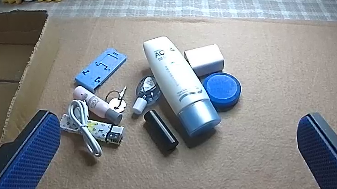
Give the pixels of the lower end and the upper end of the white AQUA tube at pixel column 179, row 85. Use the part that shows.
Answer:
column 206, row 132 and column 152, row 37
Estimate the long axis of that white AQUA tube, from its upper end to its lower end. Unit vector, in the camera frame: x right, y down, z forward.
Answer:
[0.42, 0.79, -0.45]
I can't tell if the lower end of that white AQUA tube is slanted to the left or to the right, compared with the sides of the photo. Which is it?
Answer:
To the right.
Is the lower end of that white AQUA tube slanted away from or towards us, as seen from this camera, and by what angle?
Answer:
Towards us by 29°.
